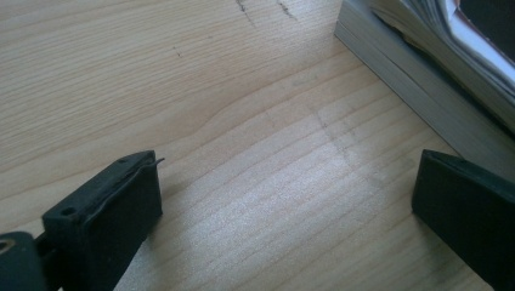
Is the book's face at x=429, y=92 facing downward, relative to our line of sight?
Yes
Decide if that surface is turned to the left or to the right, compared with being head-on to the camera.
Left
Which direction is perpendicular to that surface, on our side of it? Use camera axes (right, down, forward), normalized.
x=-0.86, y=0.44, z=-0.25
